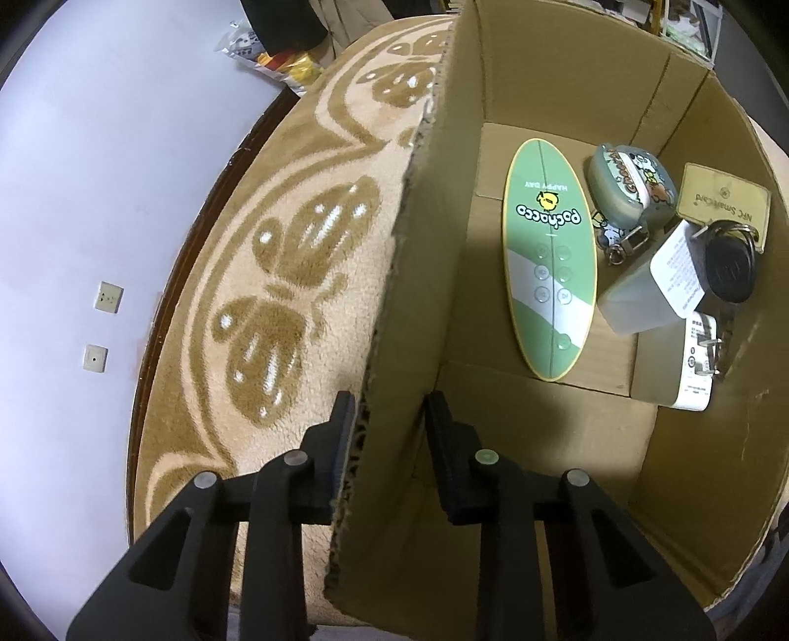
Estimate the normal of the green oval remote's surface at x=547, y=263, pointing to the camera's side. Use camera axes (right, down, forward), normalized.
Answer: (-0.31, -0.13, -0.94)
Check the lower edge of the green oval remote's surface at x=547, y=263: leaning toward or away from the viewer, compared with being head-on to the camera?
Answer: toward
